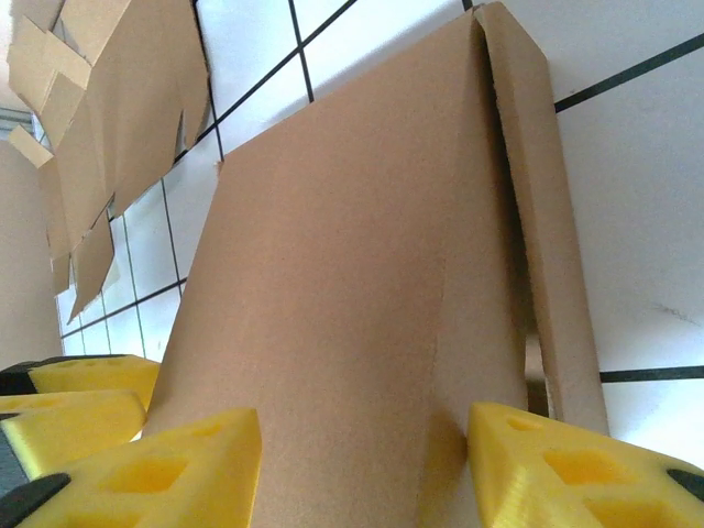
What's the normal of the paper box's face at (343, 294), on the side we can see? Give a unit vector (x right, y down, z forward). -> [-0.68, -0.33, -0.65]
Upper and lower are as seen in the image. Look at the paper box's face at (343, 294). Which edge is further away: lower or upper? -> Upper
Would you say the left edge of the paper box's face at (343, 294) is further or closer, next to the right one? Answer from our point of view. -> Further
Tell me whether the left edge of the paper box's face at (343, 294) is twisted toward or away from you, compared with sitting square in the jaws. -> Away
